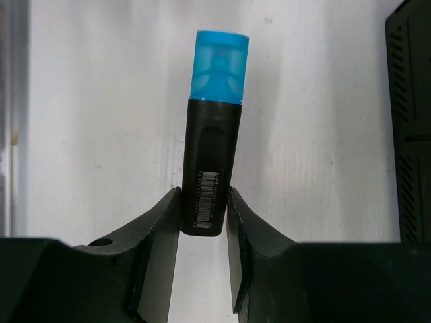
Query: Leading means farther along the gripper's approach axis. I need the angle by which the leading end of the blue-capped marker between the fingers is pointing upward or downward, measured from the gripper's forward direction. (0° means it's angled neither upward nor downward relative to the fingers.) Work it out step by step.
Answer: Ends: upper x=223, y=32; lower x=199, y=235
Axis, lower to upper (right, down, forward): [0.12, -0.96, -0.24]
Fingers: [0.01, -0.77, 0.64]
Result: up by 54°
